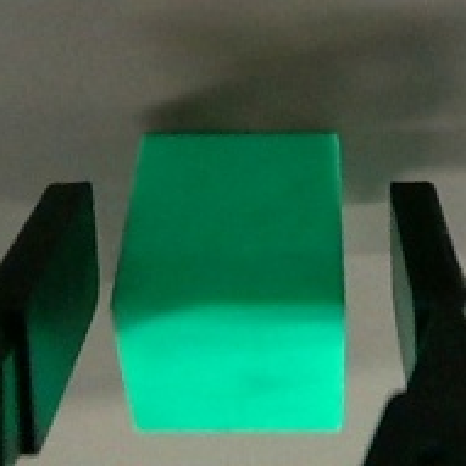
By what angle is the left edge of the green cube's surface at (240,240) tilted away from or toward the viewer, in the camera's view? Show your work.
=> Normal (right, down, forward): [-0.07, -0.62, -0.78]
Result: 4 degrees away from the viewer.
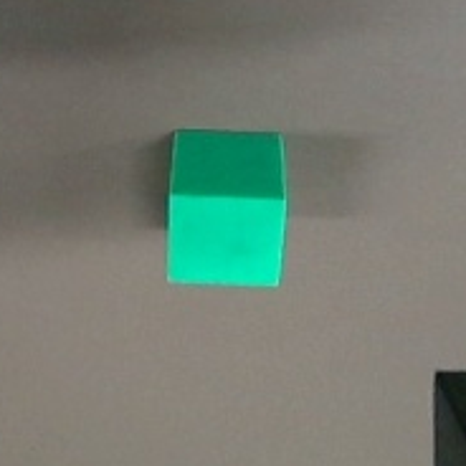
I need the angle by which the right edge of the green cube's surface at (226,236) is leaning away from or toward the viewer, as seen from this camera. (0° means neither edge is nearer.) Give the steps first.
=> Normal (right, down, forward): [-0.08, 0.58, -0.81]
Result: 6 degrees toward the viewer.
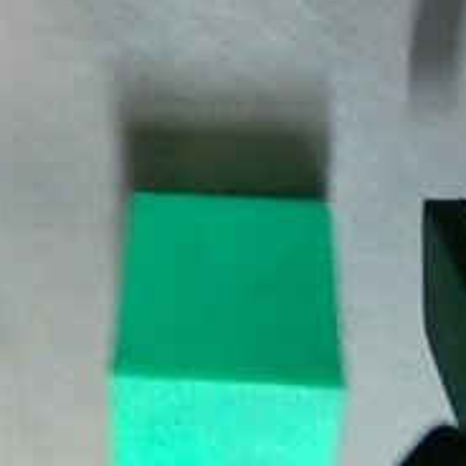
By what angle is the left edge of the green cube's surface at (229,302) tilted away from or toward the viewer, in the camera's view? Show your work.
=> Normal (right, down, forward): [0.06, -0.70, -0.71]
Result: 5 degrees toward the viewer.
